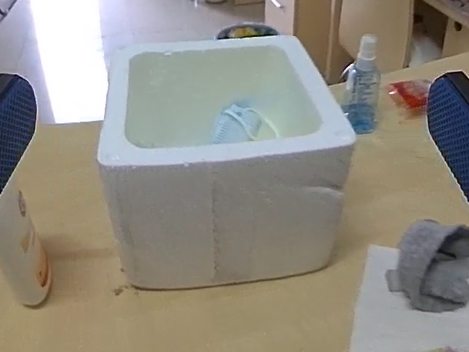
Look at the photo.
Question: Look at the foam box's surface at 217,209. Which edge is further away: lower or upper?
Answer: Lower

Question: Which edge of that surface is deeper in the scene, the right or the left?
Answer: Right

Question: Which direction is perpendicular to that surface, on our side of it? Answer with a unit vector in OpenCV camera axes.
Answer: (0.16, 0.69, -0.71)

